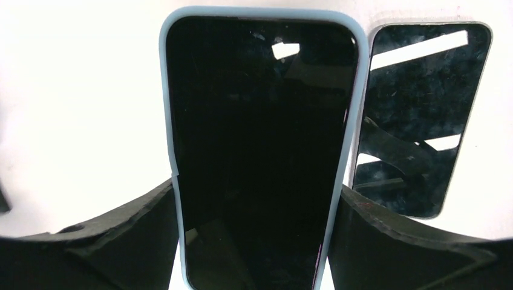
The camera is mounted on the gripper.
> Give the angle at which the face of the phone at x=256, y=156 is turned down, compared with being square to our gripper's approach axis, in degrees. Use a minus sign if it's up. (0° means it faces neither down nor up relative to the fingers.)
-29
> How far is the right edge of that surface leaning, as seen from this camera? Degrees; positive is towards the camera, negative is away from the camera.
10
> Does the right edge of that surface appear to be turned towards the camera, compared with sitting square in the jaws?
Yes.
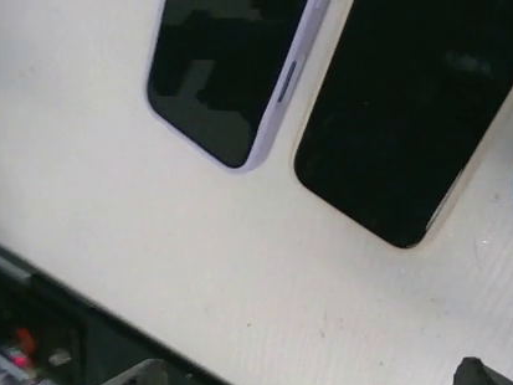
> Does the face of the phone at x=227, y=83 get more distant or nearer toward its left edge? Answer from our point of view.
More distant.
